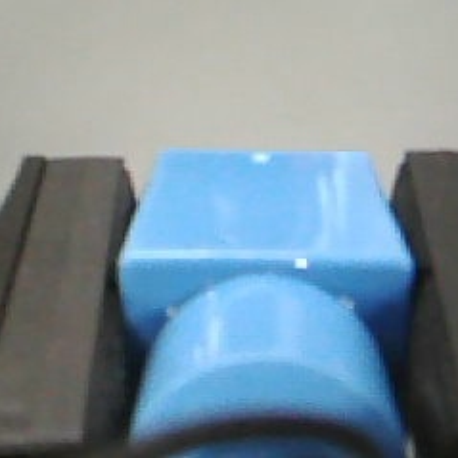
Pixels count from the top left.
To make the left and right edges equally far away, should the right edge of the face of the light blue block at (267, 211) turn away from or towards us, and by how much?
turn it towards us by 4°
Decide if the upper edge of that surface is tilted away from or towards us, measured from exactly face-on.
away from us
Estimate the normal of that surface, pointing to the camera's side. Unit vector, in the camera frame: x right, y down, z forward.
(0.03, -0.80, -0.60)
